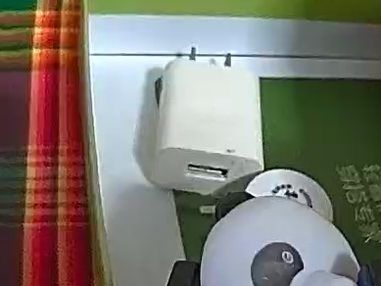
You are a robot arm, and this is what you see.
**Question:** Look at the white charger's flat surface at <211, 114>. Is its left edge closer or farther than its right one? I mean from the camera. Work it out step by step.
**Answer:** Normal (right, down, forward): [0.17, -0.62, -0.77]
Result: closer

